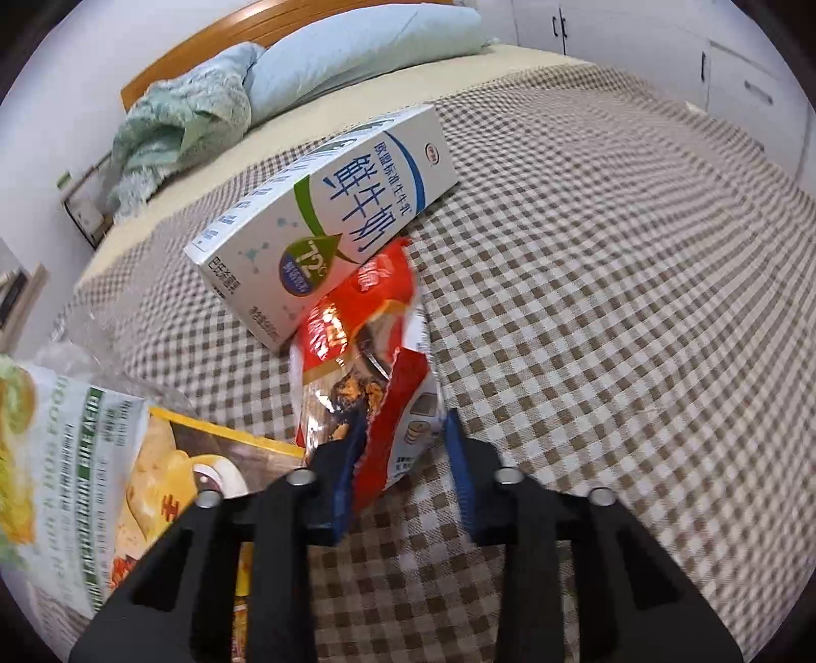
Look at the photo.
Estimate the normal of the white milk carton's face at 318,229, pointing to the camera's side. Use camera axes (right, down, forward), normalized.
x=0.68, y=0.26, z=-0.69
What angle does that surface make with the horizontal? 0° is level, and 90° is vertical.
74°
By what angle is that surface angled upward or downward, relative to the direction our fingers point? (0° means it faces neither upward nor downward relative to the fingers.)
7° downward
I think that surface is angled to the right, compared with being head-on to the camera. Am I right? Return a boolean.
true
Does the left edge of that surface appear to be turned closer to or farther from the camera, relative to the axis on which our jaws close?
closer to the camera
